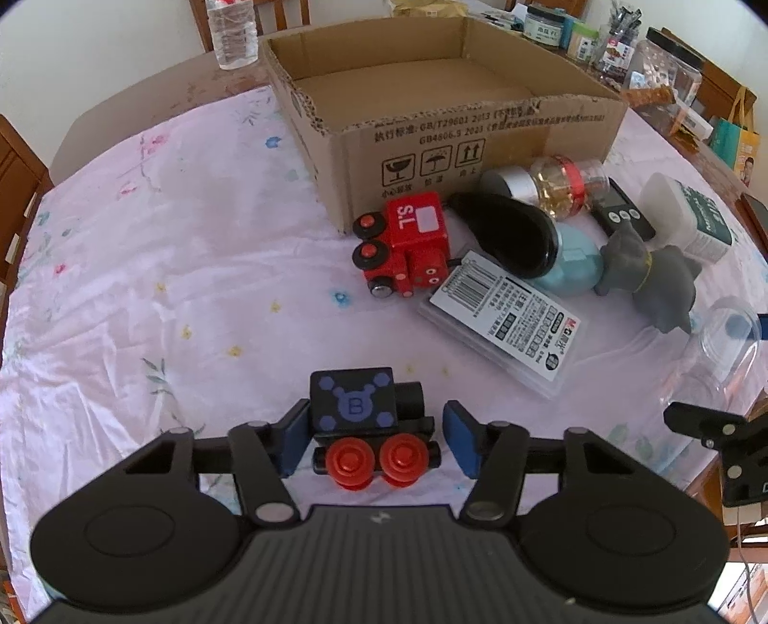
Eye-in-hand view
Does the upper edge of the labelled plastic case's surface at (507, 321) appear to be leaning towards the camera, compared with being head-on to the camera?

No

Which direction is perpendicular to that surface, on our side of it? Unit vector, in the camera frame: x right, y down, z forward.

(-0.01, -0.48, -0.88)

